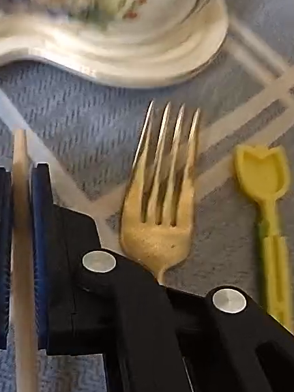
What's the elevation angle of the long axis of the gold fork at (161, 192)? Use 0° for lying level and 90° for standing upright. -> 0 degrees.
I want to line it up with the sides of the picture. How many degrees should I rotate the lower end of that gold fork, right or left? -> Turn it right by 8 degrees.
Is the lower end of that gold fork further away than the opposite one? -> No.
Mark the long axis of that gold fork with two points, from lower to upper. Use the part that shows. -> (147, 281) and (171, 102)
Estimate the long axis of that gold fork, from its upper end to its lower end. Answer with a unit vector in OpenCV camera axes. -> [-0.12, 0.90, -0.41]
